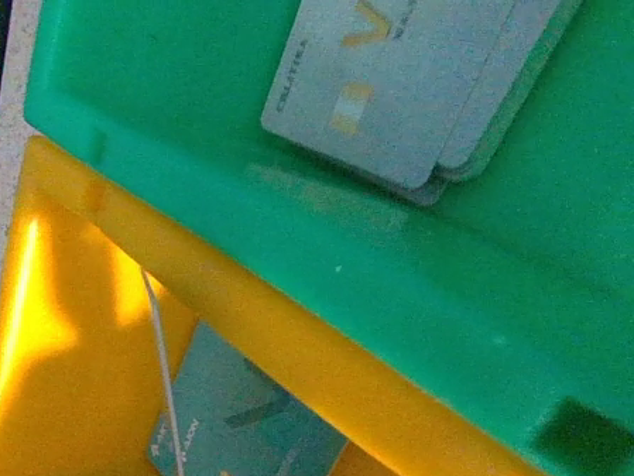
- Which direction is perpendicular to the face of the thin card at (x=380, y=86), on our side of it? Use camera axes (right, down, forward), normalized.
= x=-0.56, y=-0.09, z=-0.82
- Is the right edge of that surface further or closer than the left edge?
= Closer
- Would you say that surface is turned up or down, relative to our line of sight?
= Up
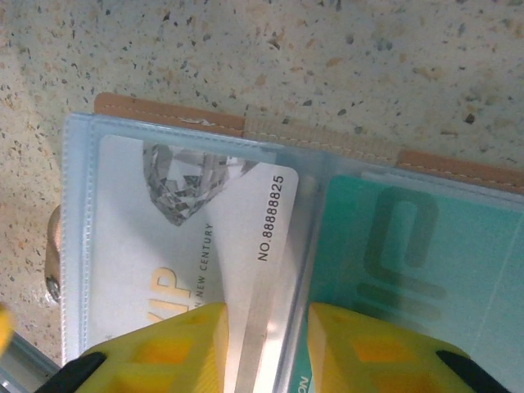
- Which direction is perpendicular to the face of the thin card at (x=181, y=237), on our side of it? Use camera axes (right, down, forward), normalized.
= x=-0.10, y=0.18, z=-0.98
